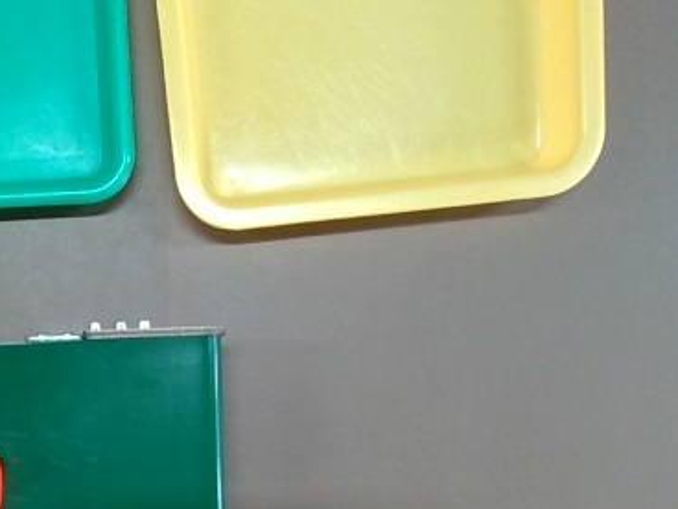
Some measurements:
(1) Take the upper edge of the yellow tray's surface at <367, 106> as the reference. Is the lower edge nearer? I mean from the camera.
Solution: Yes.
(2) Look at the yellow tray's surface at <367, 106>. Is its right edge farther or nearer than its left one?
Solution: Farther.
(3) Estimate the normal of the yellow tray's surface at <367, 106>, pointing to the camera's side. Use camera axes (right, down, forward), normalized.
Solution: (0.24, -0.14, -0.96)
